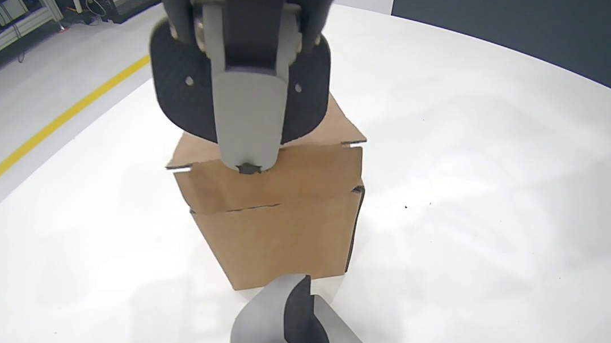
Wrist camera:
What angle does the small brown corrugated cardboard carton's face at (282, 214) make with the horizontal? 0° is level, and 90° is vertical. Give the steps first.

Normal (right, down, forward): x=0.15, y=0.52, z=-0.84
Up: x=-0.04, y=-0.76, z=-0.65
Result: 81°.

